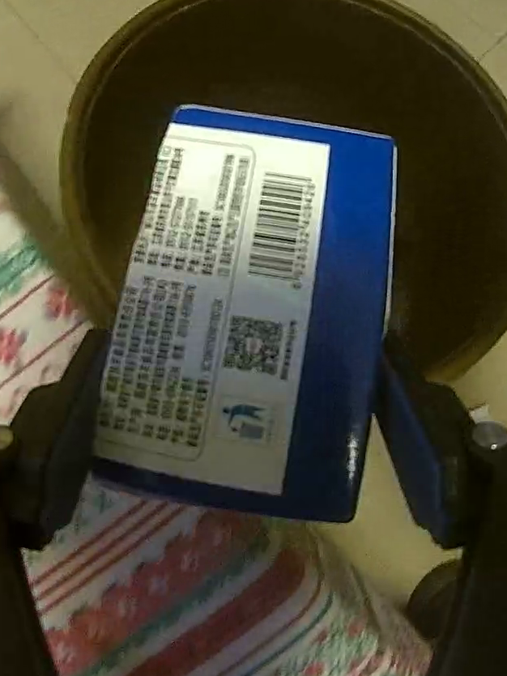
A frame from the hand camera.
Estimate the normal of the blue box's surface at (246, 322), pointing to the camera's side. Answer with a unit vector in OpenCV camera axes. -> x=0.02, y=-0.10, z=-0.99
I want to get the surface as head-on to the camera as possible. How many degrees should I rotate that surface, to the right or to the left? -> turn it 1° left
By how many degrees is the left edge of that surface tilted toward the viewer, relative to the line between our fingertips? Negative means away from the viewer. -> -1
